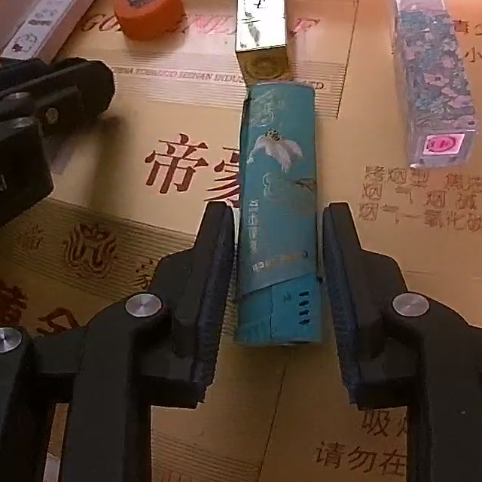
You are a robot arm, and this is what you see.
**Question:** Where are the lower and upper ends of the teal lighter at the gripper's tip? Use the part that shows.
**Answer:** (277, 345) and (276, 81)

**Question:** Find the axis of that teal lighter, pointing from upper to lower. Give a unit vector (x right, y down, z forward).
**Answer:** (-0.03, 0.96, -0.27)

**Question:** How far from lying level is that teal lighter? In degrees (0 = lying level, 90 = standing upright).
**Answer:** 4 degrees

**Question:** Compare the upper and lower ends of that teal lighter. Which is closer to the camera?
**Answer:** the lower end

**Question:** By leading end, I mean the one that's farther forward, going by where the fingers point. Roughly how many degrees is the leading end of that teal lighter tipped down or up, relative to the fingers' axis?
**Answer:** up by 41 degrees

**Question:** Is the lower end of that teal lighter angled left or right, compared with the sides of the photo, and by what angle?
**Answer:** 0 degrees

